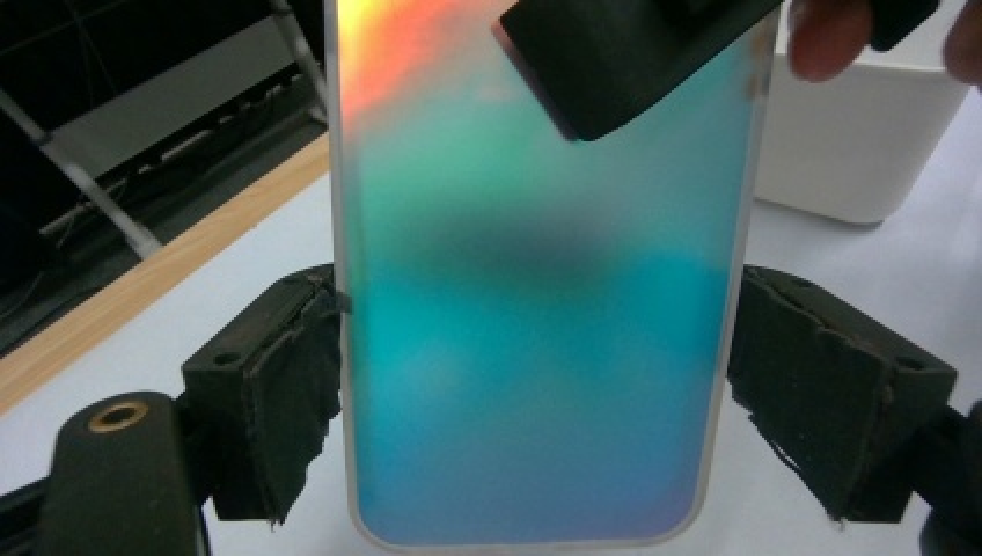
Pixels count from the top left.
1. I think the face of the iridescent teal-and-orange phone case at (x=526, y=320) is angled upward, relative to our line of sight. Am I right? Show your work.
Normal (right, down, forward): (0.04, 0.29, -0.96)
Result: No.
